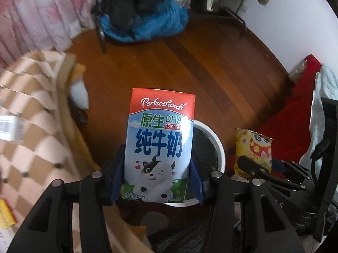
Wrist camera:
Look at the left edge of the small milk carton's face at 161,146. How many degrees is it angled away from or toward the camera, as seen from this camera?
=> Toward by 6 degrees.
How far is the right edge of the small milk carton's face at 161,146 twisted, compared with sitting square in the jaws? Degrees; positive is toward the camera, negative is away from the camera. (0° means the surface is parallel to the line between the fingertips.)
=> -3
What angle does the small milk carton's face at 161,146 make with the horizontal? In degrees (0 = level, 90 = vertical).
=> 12 degrees.
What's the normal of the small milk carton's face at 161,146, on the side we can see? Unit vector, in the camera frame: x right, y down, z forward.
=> [0.15, -0.08, -0.99]
